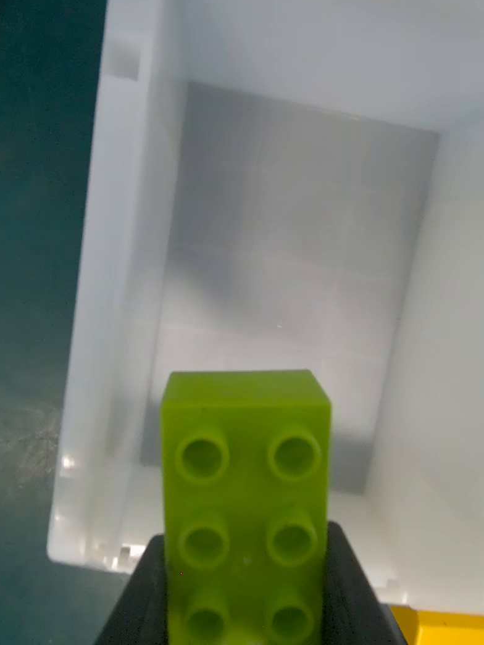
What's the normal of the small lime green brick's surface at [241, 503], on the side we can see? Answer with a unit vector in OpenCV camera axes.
x=0.02, y=0.13, z=-0.99
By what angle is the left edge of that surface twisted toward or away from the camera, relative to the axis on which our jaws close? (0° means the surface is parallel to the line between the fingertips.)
away by 1 degree
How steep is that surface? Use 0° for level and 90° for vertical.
3 degrees
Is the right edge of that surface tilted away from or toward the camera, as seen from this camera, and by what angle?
away by 1 degree
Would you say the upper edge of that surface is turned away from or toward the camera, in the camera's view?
toward
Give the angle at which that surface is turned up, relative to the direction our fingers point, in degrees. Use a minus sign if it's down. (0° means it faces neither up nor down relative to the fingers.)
21
